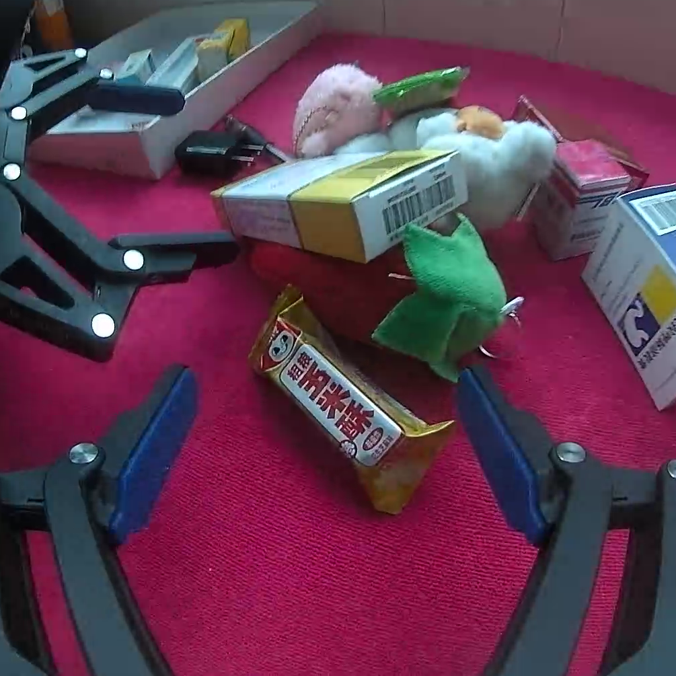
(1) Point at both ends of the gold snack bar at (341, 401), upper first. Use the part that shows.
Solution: (257, 312) and (428, 486)
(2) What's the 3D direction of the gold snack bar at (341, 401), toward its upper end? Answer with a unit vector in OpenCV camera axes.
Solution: x=-0.65, y=-0.63, z=0.43
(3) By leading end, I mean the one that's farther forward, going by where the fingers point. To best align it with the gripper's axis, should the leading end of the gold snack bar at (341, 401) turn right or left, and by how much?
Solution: Turn it 43 deg right.
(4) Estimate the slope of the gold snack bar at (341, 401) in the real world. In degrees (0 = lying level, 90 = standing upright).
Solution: 0 deg.
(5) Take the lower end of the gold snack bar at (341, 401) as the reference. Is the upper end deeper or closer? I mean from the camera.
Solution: Deeper.
